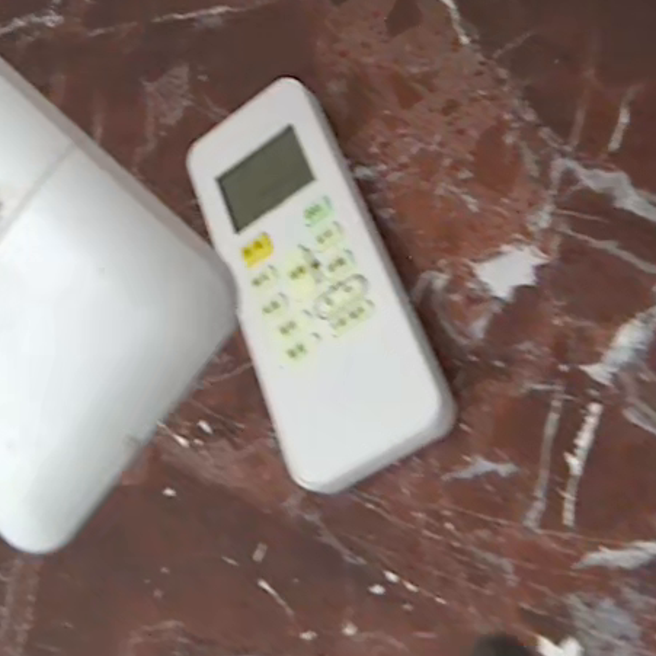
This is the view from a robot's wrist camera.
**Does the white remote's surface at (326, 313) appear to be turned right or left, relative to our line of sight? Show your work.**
Normal (right, down, forward): x=-0.49, y=-0.22, z=-0.85
Result: Left

